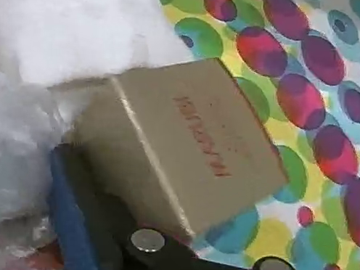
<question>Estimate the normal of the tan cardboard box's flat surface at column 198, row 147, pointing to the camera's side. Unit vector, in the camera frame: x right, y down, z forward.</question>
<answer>(0.41, -0.42, -0.81)</answer>
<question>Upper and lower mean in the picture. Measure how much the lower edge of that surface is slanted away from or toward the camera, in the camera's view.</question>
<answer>toward the camera by 26 degrees</answer>
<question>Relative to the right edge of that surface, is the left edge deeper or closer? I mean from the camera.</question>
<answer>closer</answer>
